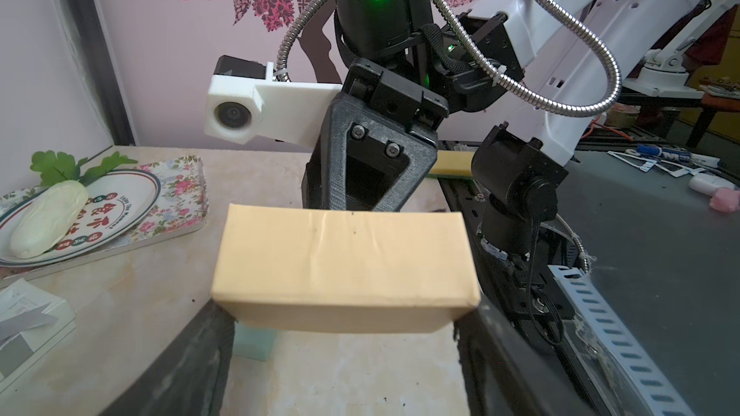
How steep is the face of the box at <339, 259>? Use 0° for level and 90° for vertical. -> 30 degrees
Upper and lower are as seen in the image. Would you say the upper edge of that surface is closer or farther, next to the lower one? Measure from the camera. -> farther
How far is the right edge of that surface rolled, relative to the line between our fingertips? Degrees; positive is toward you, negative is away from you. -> -3
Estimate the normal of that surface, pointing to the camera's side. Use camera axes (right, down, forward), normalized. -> x=0.14, y=-0.42, z=-0.90
